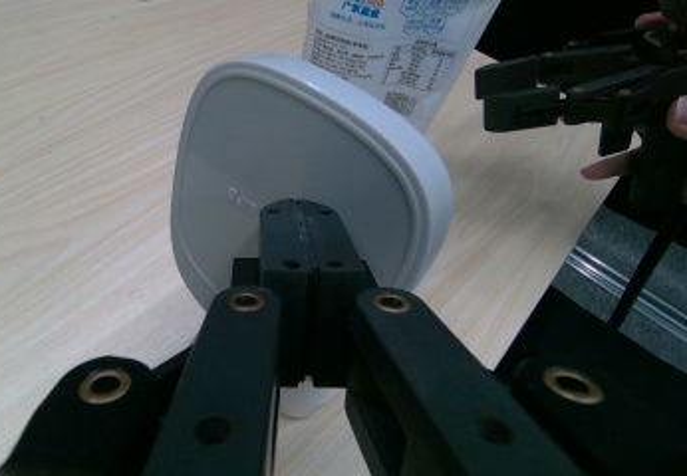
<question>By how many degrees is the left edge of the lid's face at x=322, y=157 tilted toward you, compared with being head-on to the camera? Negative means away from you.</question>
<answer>-20</answer>
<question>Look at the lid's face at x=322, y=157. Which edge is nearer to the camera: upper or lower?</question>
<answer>Upper</answer>
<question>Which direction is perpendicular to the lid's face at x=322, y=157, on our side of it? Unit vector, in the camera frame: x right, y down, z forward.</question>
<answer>[-0.29, 0.43, -0.85]</answer>
